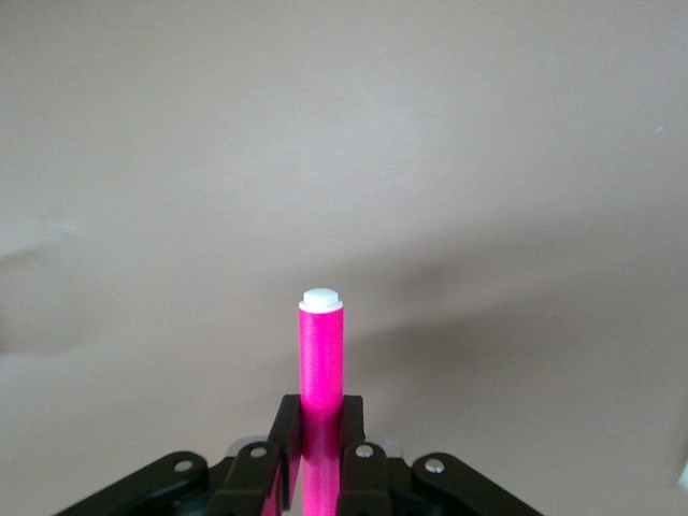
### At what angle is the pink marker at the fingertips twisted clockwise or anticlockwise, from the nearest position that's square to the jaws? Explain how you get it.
Ends: lower (x=322, y=515); upper (x=321, y=288)
Axis, upper to lower (right, down, forward): x=-0.01, y=0.98, z=0.20
Fingers: x=0.01, y=-0.08, z=1.00
Result: Clockwise by 2 deg

